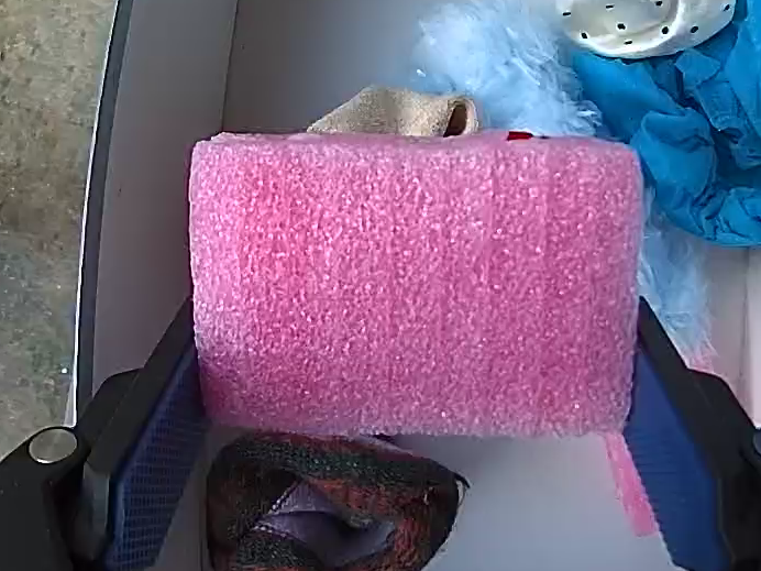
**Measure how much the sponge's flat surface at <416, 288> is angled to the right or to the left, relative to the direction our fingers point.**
left by 1°

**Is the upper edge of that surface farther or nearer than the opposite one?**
nearer

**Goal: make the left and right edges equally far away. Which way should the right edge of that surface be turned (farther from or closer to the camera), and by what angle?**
0°

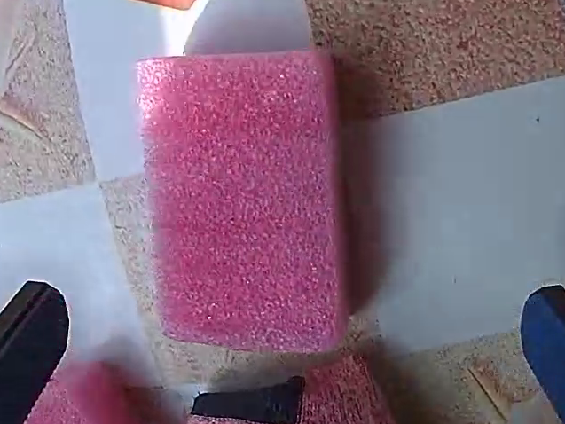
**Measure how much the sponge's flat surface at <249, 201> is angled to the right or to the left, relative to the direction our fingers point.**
left by 8°

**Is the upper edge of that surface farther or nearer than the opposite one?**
nearer

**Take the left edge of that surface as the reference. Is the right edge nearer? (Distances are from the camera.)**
yes

